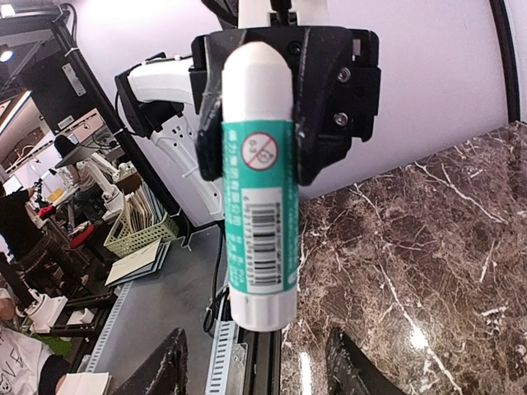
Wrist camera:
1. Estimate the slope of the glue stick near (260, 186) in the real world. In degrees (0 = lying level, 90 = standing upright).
59 degrees
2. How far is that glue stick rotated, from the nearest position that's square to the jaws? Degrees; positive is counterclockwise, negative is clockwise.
1
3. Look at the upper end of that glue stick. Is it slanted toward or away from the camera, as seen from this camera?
toward the camera
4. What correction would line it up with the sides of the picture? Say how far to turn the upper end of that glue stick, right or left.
turn it 1 degree right
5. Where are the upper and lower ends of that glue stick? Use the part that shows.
(257, 42) and (262, 331)
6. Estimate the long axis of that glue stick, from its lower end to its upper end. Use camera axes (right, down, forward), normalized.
[-0.01, -0.98, -0.22]
